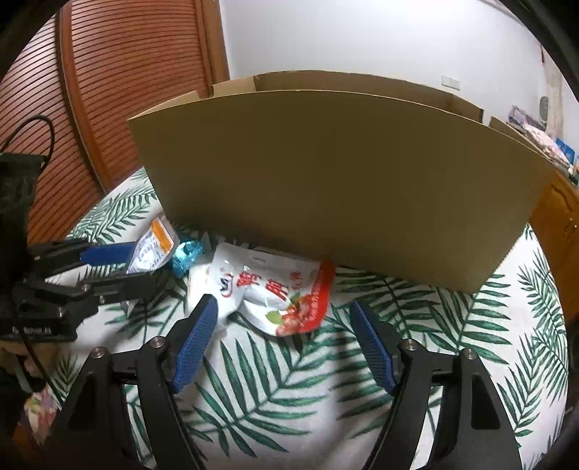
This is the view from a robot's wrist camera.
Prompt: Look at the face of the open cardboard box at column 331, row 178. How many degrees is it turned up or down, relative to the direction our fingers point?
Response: down by 35°

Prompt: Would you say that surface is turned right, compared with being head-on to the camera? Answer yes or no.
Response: no

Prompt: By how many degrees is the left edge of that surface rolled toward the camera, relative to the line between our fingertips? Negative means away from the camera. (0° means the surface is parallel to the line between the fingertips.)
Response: -22

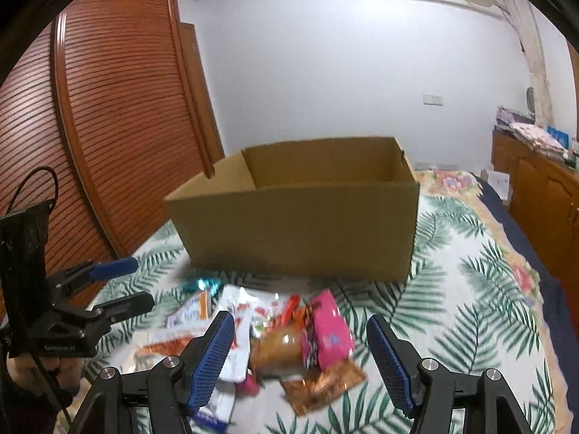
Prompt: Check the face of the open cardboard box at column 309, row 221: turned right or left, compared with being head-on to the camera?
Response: left

